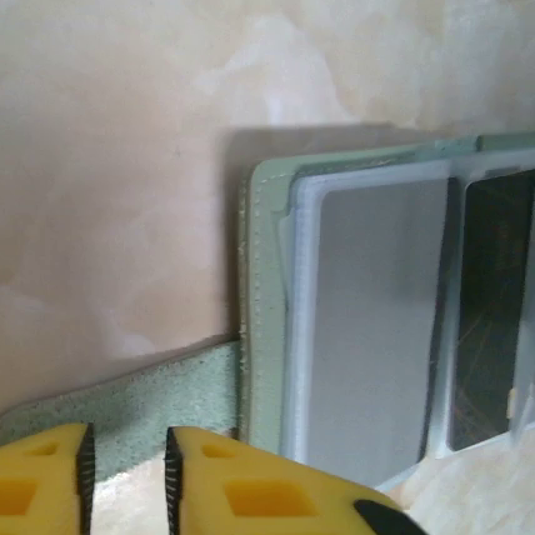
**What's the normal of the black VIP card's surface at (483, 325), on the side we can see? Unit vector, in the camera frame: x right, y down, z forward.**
[0.49, 0.23, -0.84]

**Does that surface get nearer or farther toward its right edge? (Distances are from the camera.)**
Farther

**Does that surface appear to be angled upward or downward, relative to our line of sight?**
Down

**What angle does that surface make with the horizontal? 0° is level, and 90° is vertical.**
16 deg

